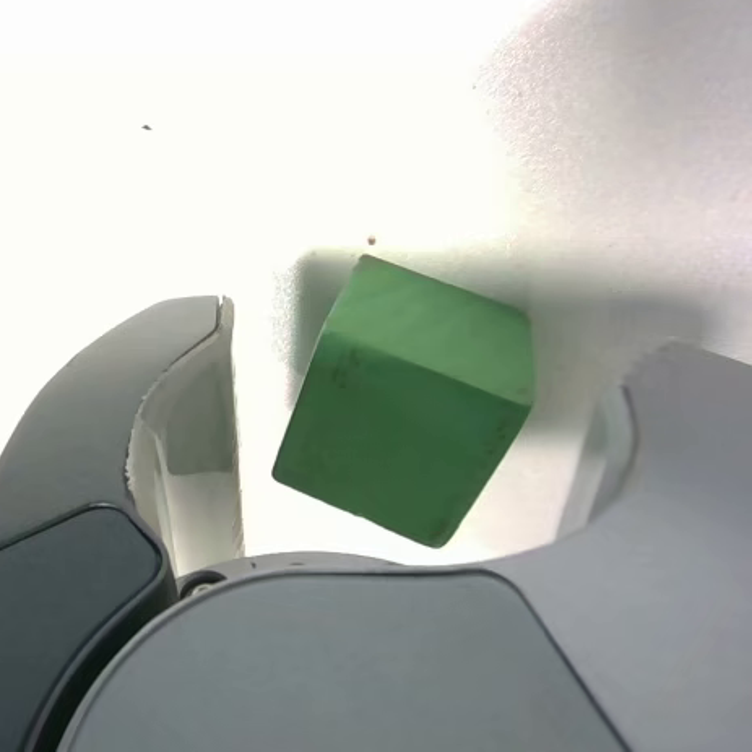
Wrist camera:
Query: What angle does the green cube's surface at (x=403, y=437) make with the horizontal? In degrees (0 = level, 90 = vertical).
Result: 4 degrees.
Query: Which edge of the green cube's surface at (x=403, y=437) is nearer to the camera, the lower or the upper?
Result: Upper.
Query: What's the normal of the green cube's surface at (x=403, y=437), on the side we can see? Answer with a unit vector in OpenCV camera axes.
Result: x=-0.13, y=0.46, z=-0.88
